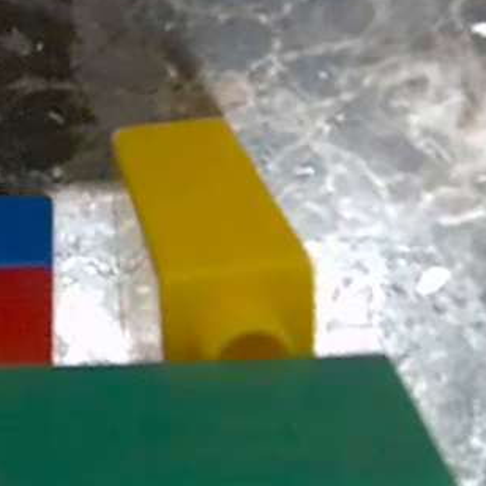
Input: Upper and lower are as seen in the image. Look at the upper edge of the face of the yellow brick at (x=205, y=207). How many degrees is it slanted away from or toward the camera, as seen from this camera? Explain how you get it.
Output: Normal (right, down, forward): (0.05, -0.86, -0.50)
Result: 61° away from the camera
